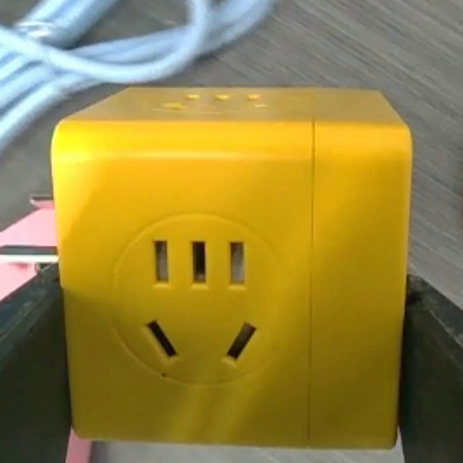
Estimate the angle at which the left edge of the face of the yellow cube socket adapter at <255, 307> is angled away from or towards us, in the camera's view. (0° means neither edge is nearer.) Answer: away by 3°
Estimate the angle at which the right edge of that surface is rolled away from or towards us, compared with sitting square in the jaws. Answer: towards by 3°
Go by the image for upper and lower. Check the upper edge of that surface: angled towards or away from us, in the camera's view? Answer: towards
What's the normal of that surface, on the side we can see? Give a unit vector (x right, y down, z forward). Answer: (-0.08, 0.29, -0.95)
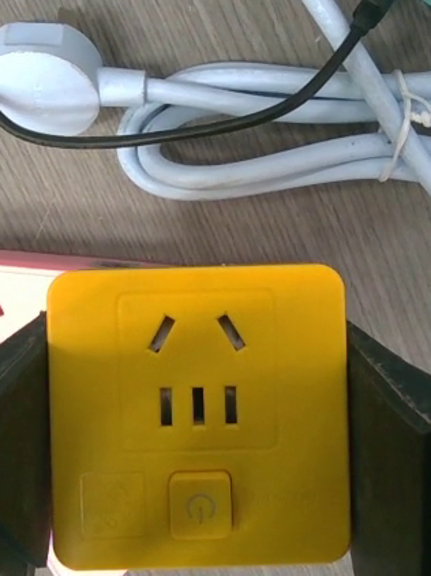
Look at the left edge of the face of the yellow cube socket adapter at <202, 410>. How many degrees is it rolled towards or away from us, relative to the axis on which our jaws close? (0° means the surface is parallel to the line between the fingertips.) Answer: towards by 1°
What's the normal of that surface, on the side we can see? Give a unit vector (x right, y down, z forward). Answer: (0.02, 0.01, -1.00)
